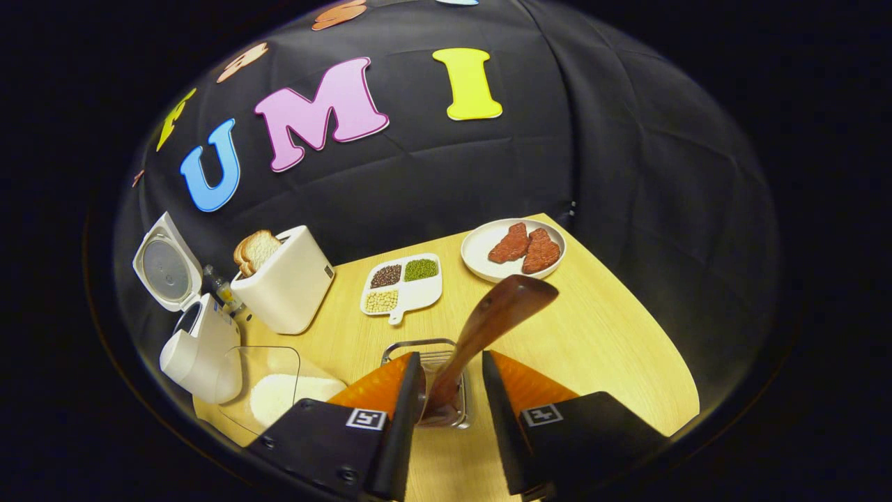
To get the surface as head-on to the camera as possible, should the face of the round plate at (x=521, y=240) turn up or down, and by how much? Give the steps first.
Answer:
Normal (right, down, forward): [-0.33, -0.74, -0.59]
Result: turn it 51 degrees down
